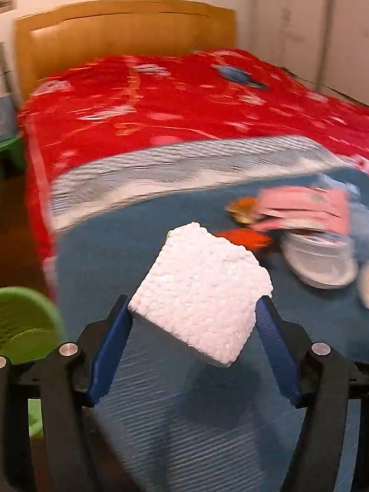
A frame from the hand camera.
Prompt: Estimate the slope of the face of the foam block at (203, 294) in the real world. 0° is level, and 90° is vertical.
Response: 14 degrees

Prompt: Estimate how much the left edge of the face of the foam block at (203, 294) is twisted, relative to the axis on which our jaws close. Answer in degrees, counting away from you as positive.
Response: -7

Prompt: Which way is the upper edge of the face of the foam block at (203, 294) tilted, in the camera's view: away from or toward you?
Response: away

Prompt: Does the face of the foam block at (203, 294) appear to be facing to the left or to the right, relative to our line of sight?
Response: right

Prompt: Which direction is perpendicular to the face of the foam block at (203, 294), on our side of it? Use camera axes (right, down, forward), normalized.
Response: [0.12, -0.51, -0.85]

